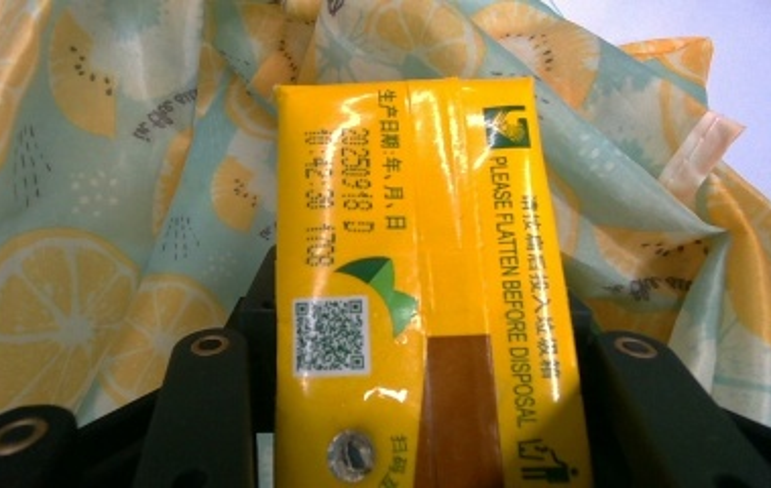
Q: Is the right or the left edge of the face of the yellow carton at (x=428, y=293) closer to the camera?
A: The left edge.
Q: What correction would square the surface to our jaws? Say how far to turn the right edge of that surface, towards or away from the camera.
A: 0 degrees.
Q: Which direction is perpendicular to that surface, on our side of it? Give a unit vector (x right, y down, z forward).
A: x=0.07, y=-0.22, z=-0.97
